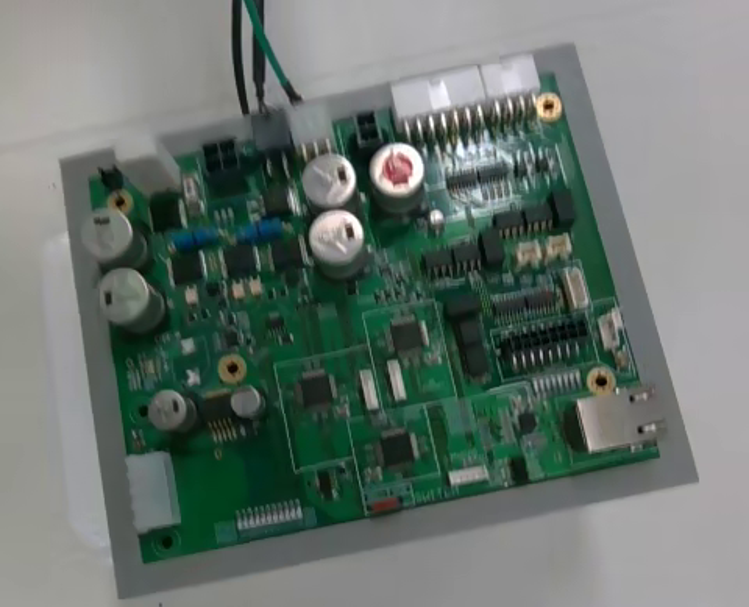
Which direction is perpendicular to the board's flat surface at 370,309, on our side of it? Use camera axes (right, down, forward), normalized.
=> (-0.05, -0.29, -0.96)
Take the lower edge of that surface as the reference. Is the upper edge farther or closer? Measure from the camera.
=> farther
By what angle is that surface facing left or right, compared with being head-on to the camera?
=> 4 degrees left
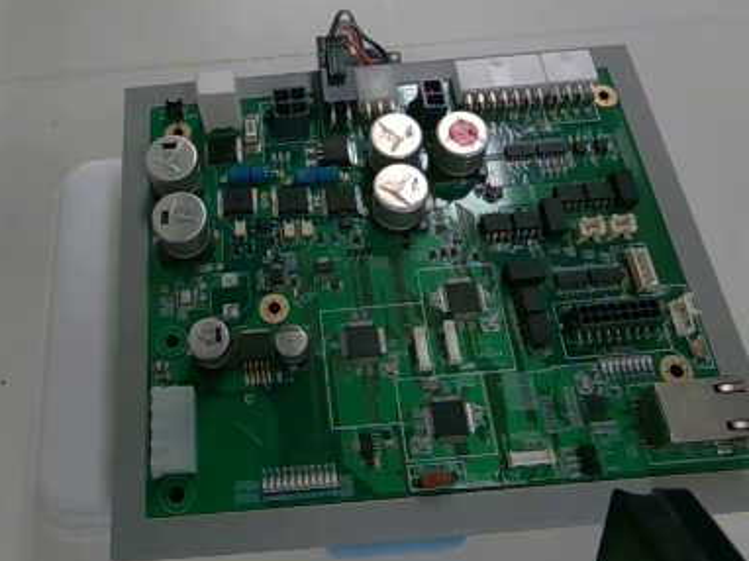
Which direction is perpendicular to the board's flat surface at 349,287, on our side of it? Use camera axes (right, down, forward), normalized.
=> (0.06, -0.34, -0.94)
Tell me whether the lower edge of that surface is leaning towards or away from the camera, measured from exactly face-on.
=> towards
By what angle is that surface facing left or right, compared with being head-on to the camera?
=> 2 degrees right
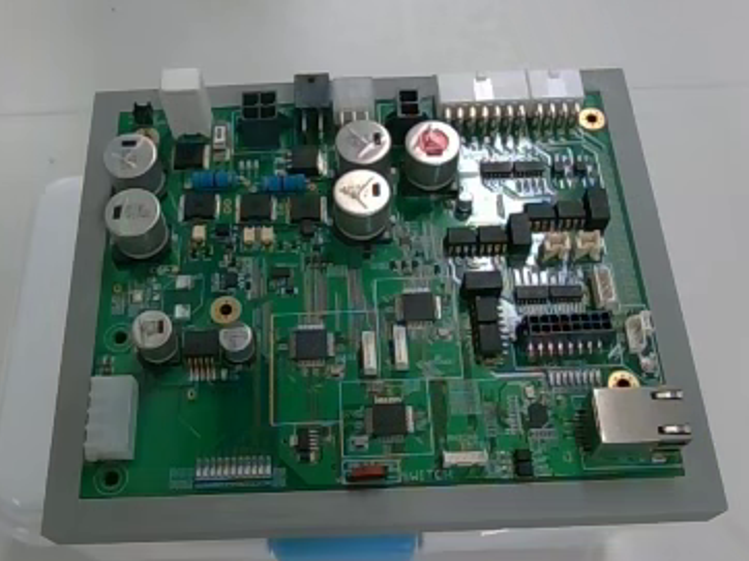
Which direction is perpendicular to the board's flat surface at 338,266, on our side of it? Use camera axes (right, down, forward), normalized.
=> (0.01, -0.47, -0.88)
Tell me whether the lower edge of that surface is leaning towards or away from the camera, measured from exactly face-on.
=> towards
